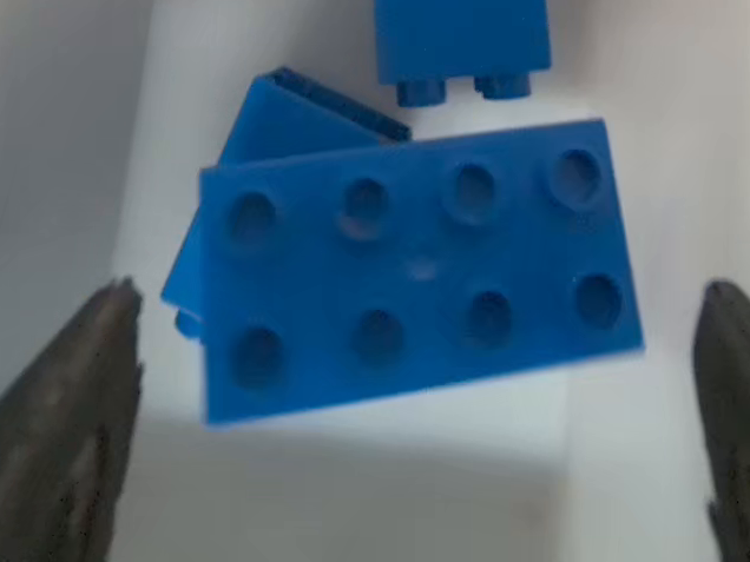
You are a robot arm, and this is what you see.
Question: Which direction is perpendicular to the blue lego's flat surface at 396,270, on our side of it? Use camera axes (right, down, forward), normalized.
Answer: x=0.02, y=0.21, z=-0.98

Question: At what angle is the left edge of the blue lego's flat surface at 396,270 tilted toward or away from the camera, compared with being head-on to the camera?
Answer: 3 deg toward

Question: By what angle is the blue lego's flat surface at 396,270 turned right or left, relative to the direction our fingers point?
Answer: 4 deg right

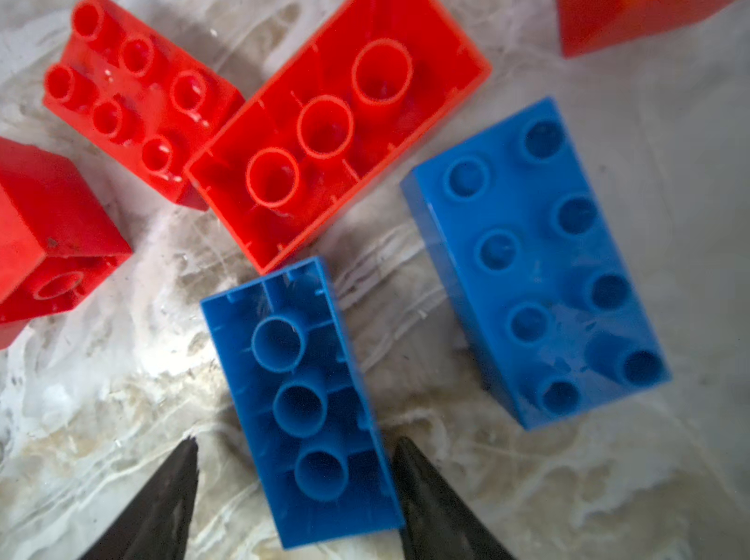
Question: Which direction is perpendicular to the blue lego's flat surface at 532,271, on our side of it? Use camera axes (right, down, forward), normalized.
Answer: x=0.10, y=0.10, z=-0.99

